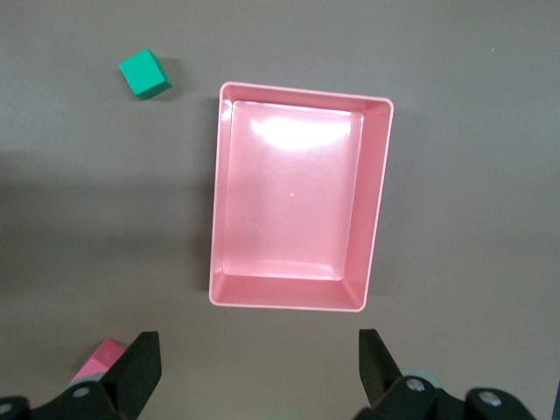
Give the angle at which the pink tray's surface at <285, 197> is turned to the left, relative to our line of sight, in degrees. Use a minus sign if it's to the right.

-4

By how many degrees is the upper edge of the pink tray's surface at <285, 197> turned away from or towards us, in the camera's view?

9° towards us

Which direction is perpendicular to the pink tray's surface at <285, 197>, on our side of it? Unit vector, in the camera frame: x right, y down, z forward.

(0.06, 0.20, -0.98)

